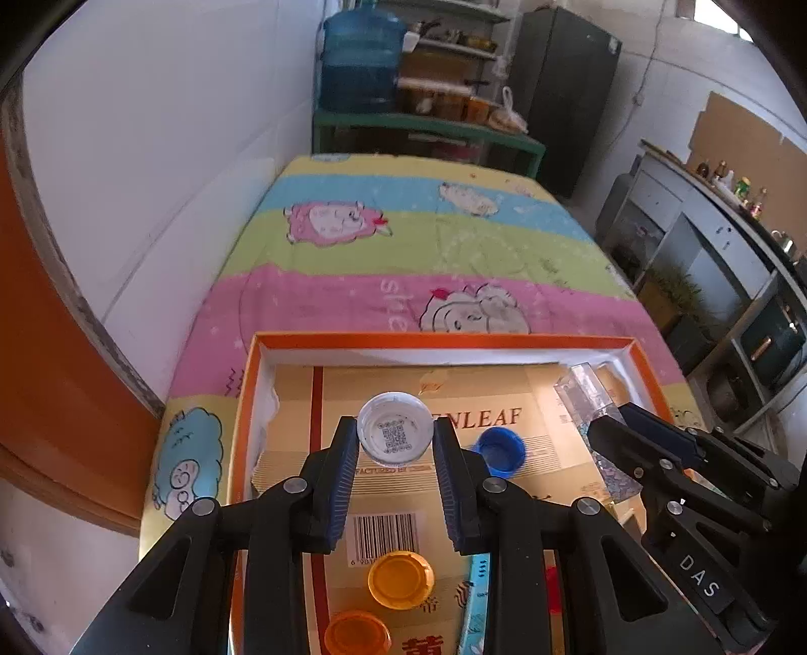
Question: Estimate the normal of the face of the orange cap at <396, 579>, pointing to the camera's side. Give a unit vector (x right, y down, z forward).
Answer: (0.26, -0.58, -0.77)

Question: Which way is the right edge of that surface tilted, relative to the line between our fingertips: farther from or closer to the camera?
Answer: farther from the camera

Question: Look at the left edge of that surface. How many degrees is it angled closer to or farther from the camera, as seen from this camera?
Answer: closer to the camera by 14°

